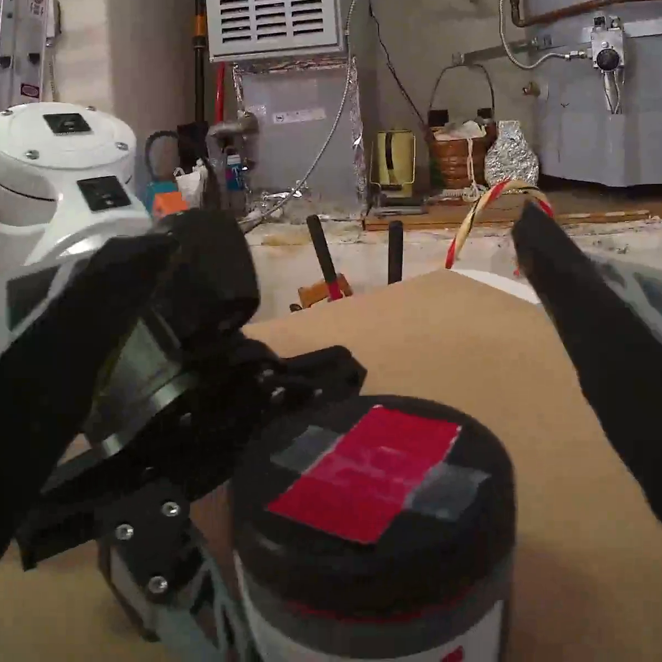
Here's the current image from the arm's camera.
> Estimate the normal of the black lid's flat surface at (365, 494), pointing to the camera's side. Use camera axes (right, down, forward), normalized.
(-0.06, -0.90, -0.43)
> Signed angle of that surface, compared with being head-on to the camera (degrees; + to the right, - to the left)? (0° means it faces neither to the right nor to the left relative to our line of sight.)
-4
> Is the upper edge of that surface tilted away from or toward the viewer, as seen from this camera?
Away.
